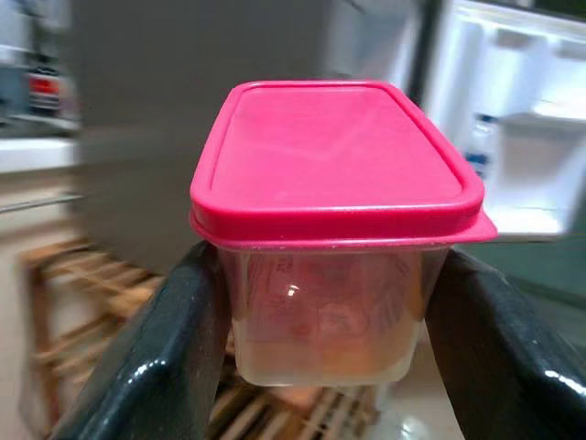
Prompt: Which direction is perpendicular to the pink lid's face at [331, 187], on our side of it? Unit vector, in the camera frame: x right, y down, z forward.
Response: [-0.05, -0.83, -0.56]

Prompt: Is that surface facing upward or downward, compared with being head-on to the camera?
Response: Upward.

